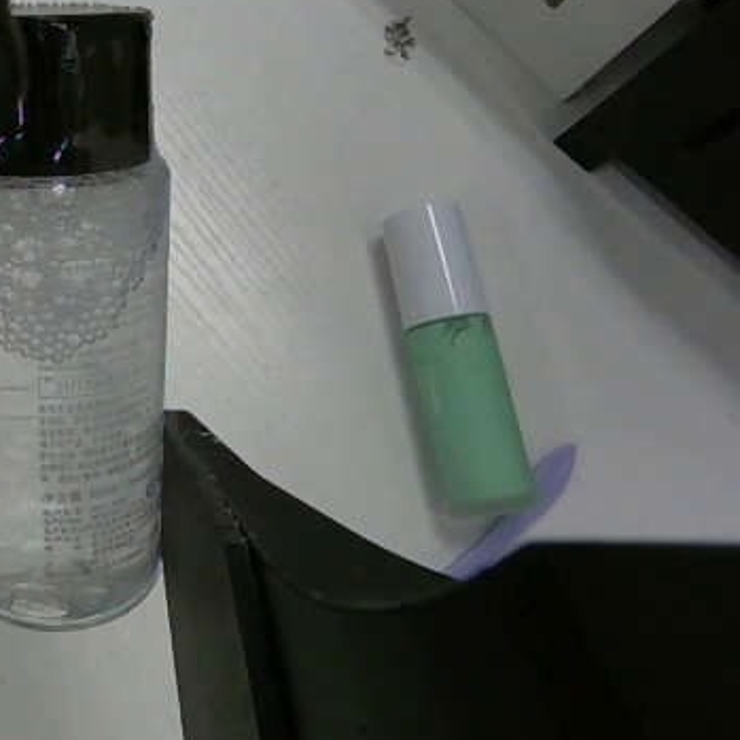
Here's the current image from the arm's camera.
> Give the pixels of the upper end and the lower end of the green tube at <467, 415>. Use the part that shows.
<446, 318> and <488, 515>
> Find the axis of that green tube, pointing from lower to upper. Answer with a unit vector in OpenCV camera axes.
[-0.17, -0.98, 0.09]
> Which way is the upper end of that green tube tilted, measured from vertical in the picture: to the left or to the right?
to the left
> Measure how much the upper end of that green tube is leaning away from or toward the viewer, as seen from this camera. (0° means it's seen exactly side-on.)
away from the viewer by 1°
